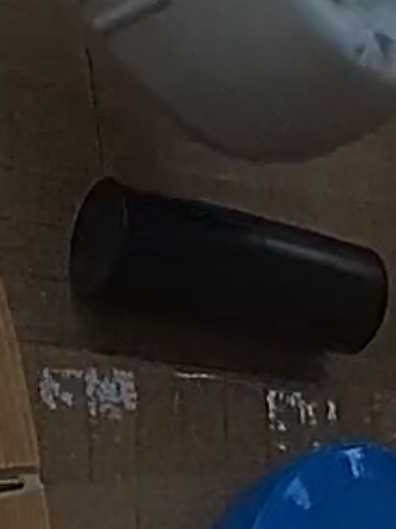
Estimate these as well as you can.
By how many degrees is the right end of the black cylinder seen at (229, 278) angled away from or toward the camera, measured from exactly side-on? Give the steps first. Ends: right (385, 317); left (70, 239)
Axis, left to right (right, down, forward): [0.80, 0.19, 0.58]
Result: away by 38°
